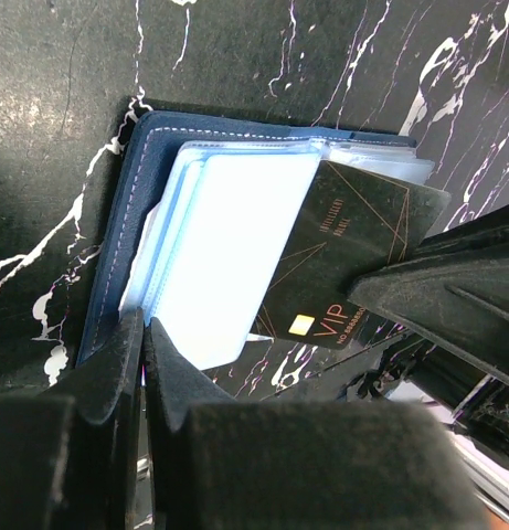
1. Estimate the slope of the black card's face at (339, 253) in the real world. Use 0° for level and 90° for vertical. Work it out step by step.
Normal (right, down, forward): x=0.23, y=0.56, z=-0.80
Up: x=0.69, y=0.53, z=-0.49
Result: 32 degrees
